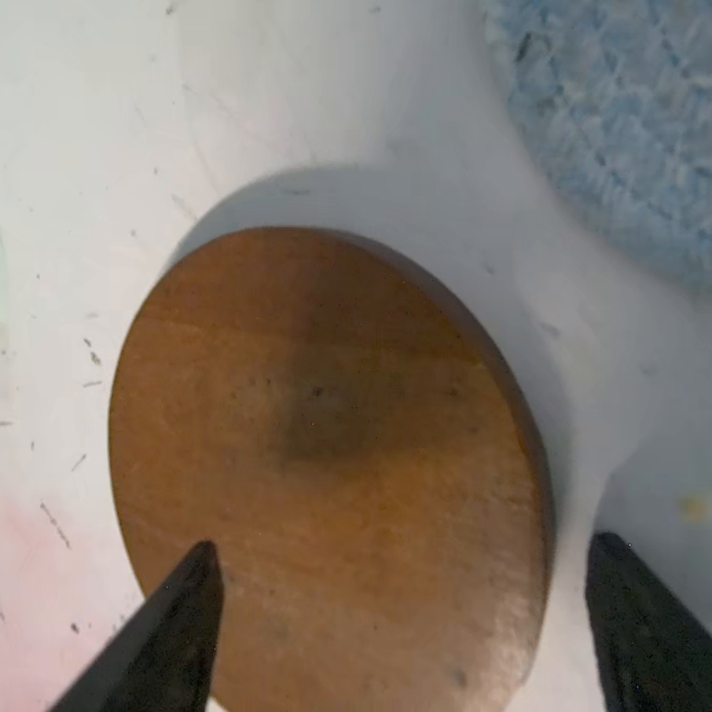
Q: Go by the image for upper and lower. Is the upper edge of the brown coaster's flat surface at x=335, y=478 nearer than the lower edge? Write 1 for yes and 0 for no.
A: 1
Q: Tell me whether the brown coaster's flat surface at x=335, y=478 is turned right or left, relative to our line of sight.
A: Left
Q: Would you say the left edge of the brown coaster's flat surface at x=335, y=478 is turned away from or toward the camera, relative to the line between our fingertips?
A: Away from the camera
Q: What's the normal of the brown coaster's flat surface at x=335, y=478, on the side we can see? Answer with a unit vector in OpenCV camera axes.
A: x=-0.47, y=0.19, z=-0.86
